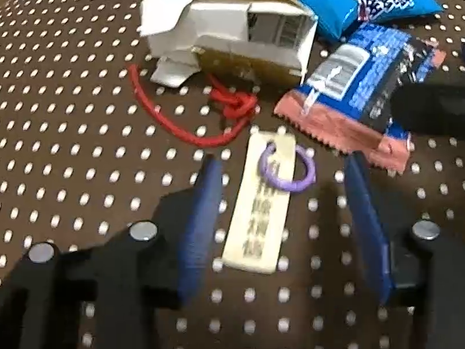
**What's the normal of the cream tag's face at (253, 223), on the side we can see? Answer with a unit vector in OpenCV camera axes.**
x=-0.07, y=-0.43, z=-0.90

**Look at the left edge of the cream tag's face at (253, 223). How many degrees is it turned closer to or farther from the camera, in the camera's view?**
1 degree farther from the camera

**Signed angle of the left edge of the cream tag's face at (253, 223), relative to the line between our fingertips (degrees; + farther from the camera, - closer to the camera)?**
-2

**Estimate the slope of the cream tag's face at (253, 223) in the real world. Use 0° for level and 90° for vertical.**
0 degrees

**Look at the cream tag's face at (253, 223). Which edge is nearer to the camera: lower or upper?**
the lower edge

